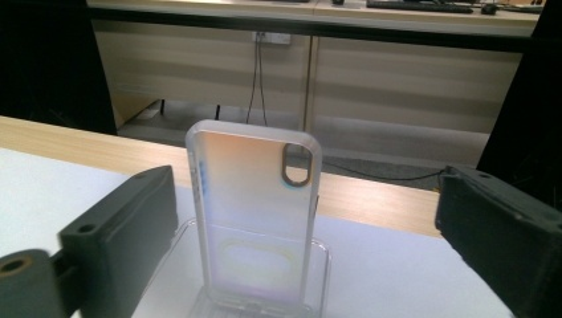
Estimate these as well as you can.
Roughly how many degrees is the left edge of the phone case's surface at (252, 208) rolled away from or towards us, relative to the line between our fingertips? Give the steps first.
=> Normal (right, down, forward): [-0.18, 0.53, -0.83]
Line between the fingertips: [1.00, 0.01, 0.01]
Result: away by 11 deg
